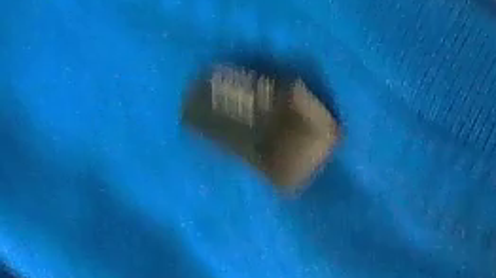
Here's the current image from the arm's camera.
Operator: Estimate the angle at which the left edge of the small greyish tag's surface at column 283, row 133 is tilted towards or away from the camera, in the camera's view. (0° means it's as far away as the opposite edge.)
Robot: Away by 34 degrees.
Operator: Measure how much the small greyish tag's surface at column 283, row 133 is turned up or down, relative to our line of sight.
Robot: Down by 18 degrees.
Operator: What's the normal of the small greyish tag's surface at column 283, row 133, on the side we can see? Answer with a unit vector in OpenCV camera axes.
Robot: x=-0.58, y=0.26, z=-0.77
